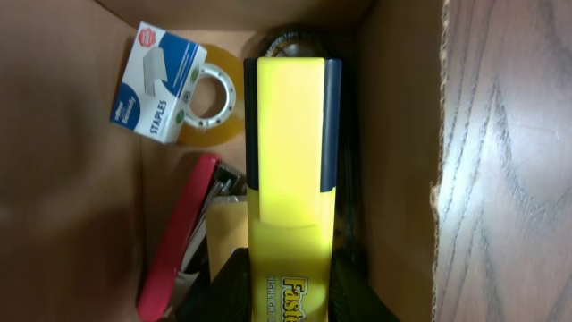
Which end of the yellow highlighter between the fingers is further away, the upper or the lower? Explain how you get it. Ends: lower 294,321; upper 291,57
Axis, upper to lower (right, down, forward): [0.01, 0.97, 0.25]
Result: the lower end
